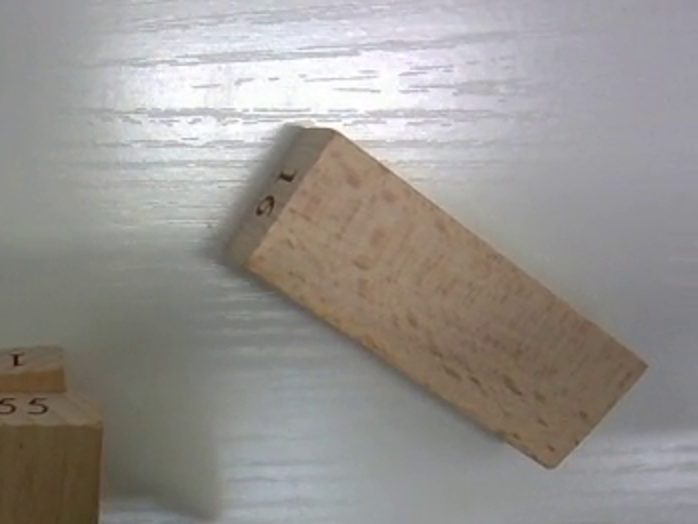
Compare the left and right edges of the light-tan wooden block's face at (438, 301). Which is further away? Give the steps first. Normal (right, down, forward): (0.36, 0.20, -0.91)
Result: Right
